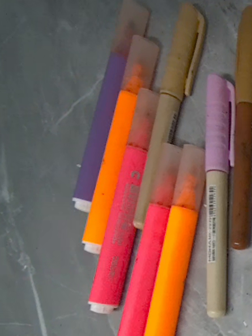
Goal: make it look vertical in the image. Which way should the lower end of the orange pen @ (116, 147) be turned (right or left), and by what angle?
Turn it 15 deg right.
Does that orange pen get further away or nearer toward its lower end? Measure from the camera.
Nearer.
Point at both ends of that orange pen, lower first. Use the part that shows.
(87, 252) and (146, 38)
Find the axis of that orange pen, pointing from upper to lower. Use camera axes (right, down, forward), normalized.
(-0.29, 0.94, -0.19)
